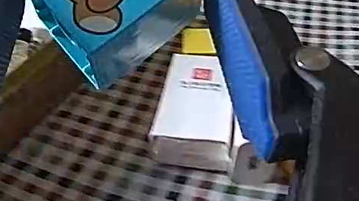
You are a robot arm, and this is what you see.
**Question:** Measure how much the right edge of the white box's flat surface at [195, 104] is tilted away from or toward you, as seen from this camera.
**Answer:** 3° away from me

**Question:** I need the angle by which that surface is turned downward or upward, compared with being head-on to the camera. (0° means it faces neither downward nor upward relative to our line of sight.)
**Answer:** 47° upward

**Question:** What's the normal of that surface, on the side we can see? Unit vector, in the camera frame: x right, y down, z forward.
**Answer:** (0.02, -0.73, -0.68)

